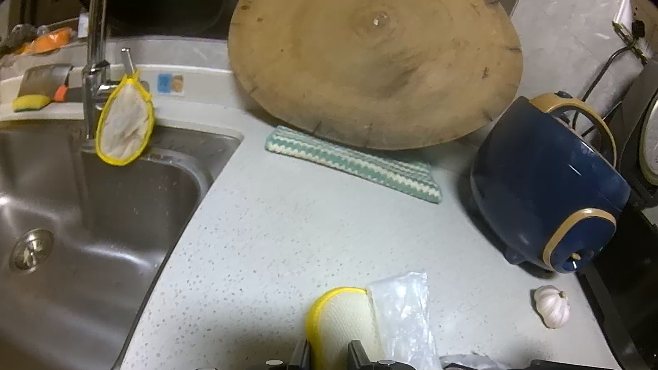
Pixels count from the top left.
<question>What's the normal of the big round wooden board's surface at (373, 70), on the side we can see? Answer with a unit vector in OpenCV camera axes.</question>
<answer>x=-0.10, y=0.24, z=-0.97</answer>
